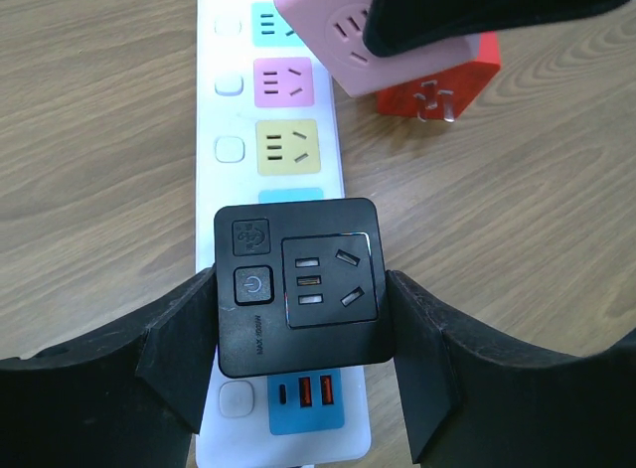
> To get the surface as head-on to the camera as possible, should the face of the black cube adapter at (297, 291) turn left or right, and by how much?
Turn it left by 2°
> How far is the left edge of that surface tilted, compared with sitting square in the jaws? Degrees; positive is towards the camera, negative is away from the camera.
5
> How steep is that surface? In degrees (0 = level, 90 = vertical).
5°
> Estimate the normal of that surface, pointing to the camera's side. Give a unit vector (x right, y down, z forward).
(0.08, -0.25, -0.97)
